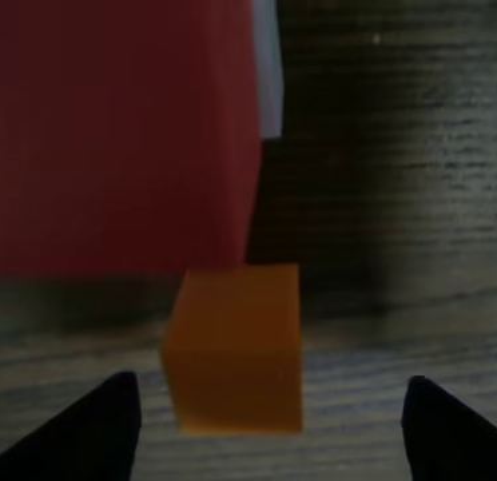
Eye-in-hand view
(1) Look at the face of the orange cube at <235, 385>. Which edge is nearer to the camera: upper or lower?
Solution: Upper
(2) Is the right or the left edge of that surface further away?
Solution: Left
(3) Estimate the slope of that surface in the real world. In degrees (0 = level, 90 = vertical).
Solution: 5°
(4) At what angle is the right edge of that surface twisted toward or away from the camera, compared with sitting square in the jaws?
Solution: Away by 1°
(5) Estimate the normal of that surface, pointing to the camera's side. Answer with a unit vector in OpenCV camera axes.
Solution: (-0.09, 0.44, -0.90)
